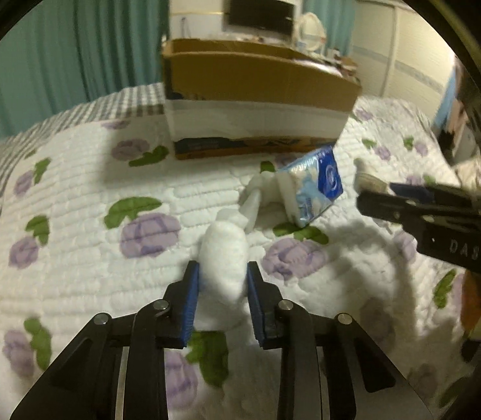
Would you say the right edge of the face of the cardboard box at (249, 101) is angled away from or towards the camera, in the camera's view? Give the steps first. Normal (right, down, forward): x=0.29, y=0.80, z=-0.52
Result: Away.
